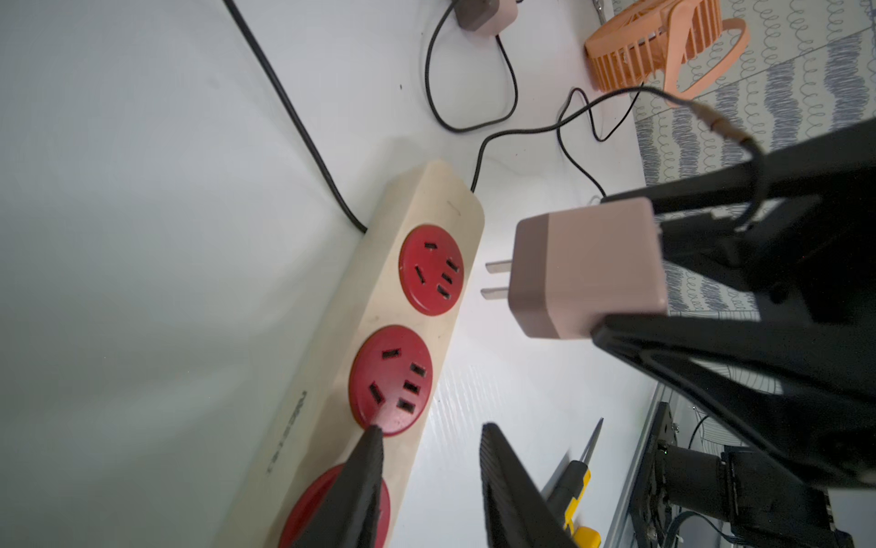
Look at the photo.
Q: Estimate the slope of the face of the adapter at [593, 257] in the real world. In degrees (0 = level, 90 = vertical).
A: 68 degrees
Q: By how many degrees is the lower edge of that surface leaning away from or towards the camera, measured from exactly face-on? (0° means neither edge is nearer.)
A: Towards the camera by 32 degrees
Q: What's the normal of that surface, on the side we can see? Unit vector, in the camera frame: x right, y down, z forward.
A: [-0.34, -0.50, -0.80]
